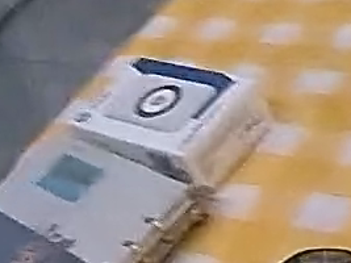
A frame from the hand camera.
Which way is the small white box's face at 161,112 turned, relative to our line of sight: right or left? Left.
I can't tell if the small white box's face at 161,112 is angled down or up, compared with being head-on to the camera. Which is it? Up.
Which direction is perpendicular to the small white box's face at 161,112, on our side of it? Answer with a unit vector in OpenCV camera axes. (-0.37, -0.79, -0.49)
